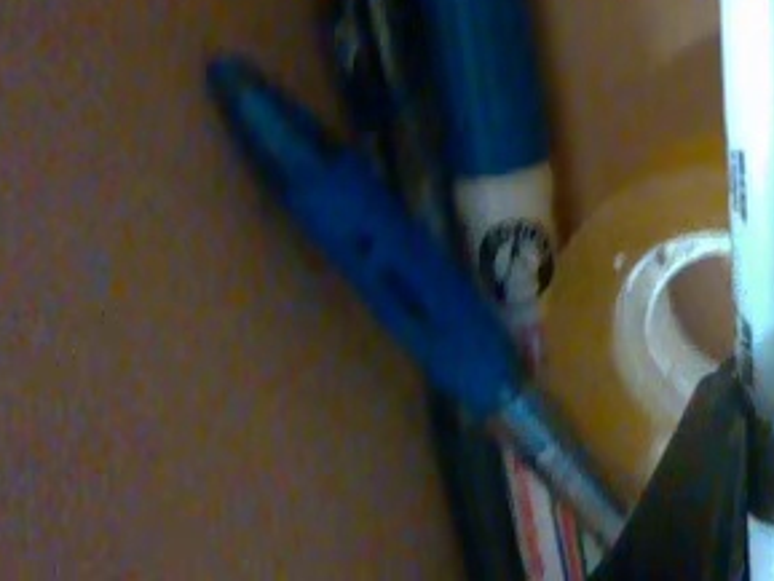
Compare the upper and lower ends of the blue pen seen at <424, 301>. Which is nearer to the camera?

Upper

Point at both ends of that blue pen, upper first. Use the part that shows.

<219, 57> and <621, 532>

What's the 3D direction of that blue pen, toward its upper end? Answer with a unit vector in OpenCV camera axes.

(-0.61, -0.75, -0.27)

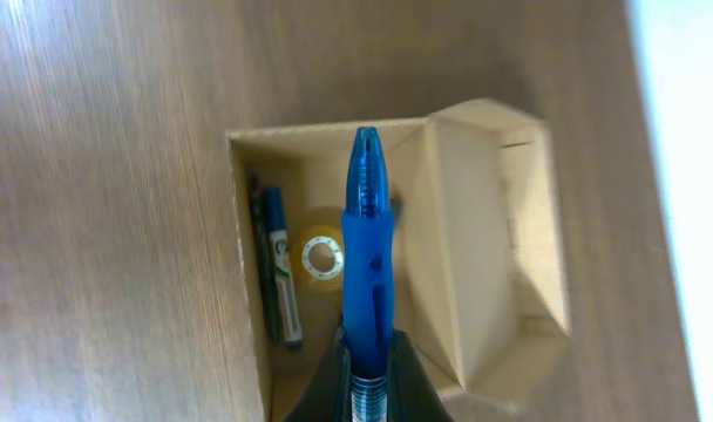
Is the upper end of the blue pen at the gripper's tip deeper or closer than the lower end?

Closer

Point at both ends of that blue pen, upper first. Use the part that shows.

<368, 128> and <368, 420>

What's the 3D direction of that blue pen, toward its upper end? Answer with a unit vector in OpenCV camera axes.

(0.00, -0.99, -0.16)

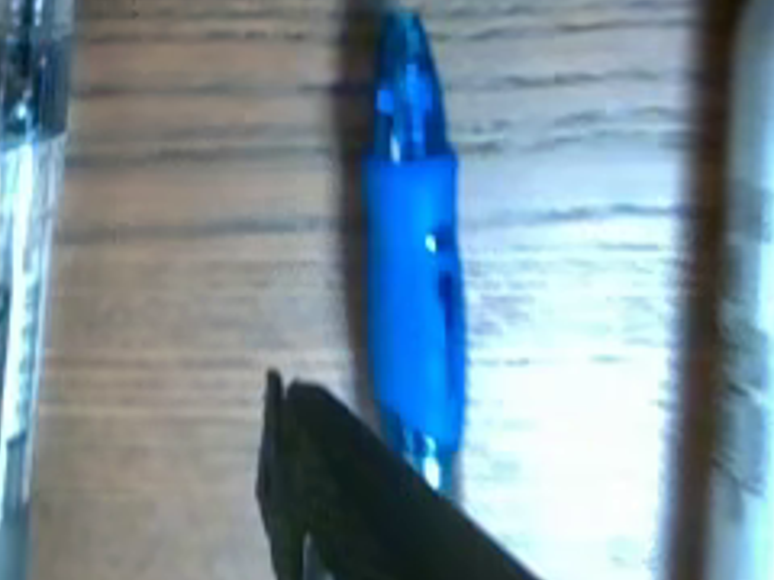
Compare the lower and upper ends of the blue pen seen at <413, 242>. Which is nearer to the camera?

Upper

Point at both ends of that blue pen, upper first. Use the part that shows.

<400, 10> and <426, 493>

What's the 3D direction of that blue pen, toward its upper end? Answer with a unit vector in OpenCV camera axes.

(-0.02, -0.91, -0.42)

